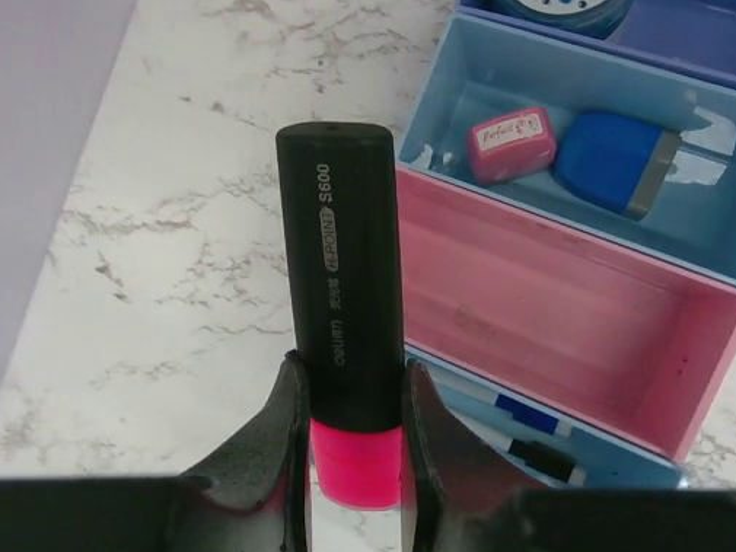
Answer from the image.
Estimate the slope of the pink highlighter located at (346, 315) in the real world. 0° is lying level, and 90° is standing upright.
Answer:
26°.
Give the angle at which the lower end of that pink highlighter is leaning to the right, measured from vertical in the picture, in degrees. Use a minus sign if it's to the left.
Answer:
4
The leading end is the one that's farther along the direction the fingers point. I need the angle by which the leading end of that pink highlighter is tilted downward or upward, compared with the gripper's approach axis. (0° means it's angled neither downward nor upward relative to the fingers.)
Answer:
Upward by 66°.
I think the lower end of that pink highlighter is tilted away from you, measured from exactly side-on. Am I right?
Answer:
Yes.
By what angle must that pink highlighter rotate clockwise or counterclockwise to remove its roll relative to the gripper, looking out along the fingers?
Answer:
Turn it clockwise by 3°.
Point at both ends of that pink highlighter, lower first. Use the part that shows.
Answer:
(362, 511) and (331, 121)
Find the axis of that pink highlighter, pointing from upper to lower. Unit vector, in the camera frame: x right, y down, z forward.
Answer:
x=0.05, y=0.92, z=0.39
